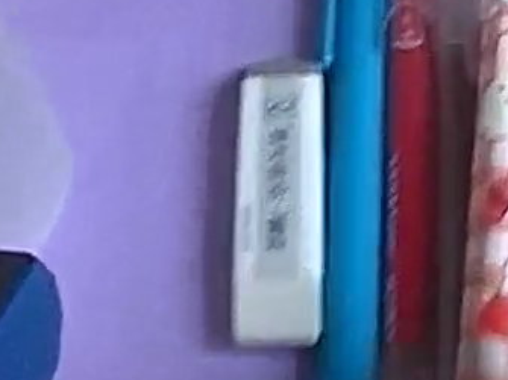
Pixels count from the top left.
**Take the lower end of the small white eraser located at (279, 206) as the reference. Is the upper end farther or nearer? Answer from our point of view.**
farther

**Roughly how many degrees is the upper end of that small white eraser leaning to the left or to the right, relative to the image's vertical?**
0°

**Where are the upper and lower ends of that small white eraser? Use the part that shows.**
(278, 64) and (281, 348)

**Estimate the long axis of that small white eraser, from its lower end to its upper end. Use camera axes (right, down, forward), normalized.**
[0.01, -0.91, 0.42]

